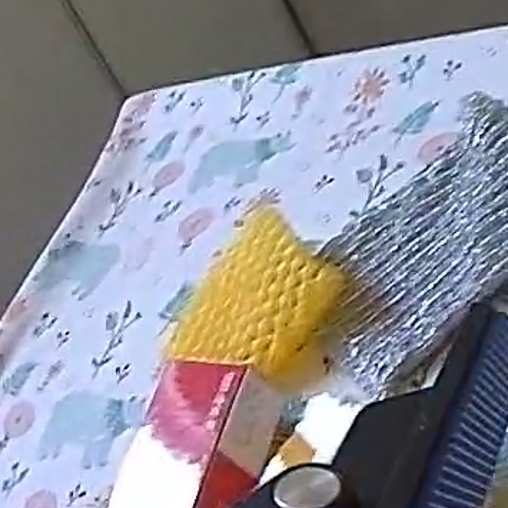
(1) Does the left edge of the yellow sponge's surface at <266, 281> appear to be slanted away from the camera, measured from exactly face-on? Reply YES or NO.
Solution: YES
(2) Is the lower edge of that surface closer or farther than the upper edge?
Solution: closer
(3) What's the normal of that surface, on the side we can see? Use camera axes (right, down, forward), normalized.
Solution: [-0.62, -0.49, -0.62]
